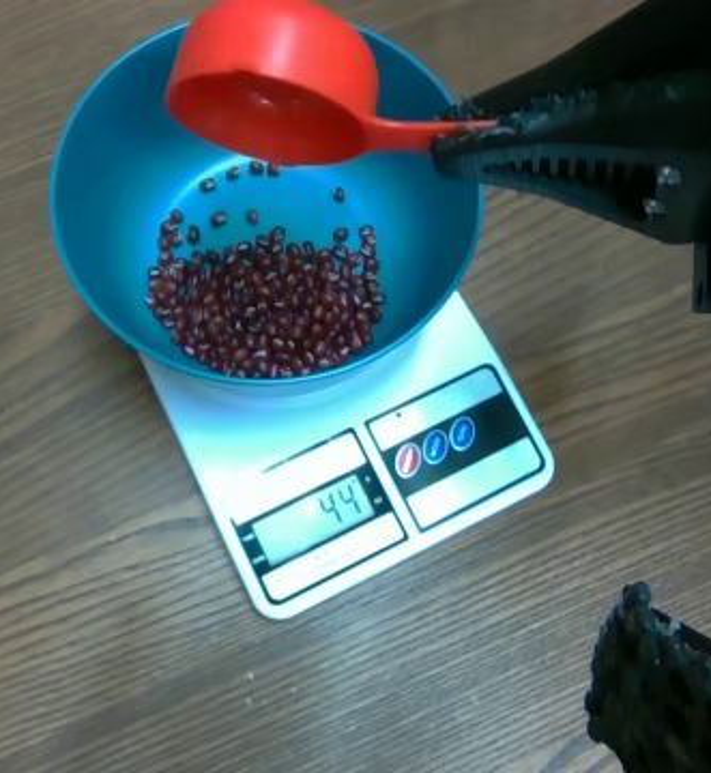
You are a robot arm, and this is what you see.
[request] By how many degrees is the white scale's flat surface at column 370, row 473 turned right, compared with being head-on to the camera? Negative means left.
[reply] 10
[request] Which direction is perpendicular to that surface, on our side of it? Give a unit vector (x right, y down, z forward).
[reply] x=0.15, y=-0.22, z=-0.96
